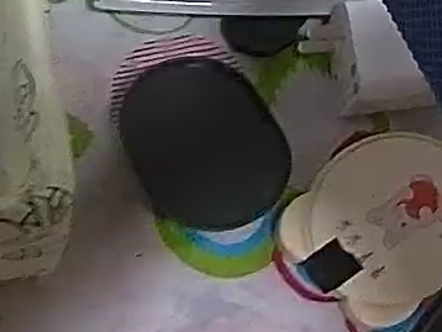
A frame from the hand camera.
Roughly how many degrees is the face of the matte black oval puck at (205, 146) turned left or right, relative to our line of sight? 12 degrees right
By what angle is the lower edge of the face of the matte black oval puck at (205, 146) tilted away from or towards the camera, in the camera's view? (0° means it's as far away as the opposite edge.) 19 degrees towards the camera
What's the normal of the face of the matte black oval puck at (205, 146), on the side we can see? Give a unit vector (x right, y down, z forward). (0.21, -0.30, -0.93)
